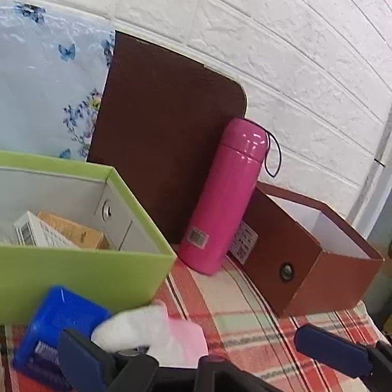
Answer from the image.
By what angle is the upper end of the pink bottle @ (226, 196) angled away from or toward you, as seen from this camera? Toward me by 4 deg.
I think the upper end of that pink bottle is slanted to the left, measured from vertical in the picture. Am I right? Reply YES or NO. NO
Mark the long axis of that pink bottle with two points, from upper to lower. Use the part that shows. (250, 121) and (195, 270)
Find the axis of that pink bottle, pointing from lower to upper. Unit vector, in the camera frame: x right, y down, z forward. (0.38, -0.92, -0.10)
